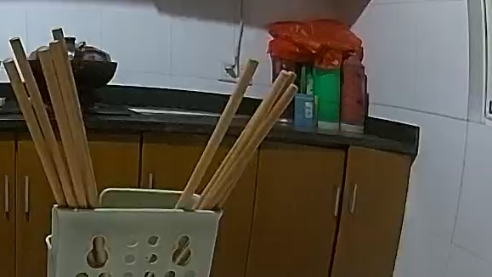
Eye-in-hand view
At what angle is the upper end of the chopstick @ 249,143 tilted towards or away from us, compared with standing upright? 1° towards us.
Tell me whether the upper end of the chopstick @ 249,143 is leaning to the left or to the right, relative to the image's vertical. To the right.
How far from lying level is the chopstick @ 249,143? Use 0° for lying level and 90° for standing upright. 62°.
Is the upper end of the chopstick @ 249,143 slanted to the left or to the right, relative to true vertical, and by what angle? 28° to the right.
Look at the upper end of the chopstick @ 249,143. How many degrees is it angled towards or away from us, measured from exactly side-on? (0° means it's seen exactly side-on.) 4° towards us.
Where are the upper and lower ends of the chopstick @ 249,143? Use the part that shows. 293,74 and 203,211
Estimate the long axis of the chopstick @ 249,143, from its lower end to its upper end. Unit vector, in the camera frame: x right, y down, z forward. (0.56, -0.82, -0.07)
